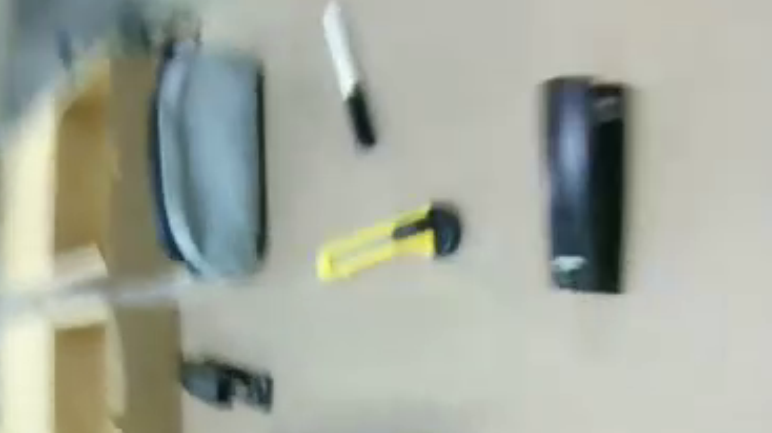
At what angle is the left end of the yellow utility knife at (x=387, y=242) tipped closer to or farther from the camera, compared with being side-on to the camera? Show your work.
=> Ends: left (x=315, y=264); right (x=460, y=221)
Axis, right to left (right, down, forward): x=-0.63, y=0.22, z=0.75
Result: 50 degrees farther
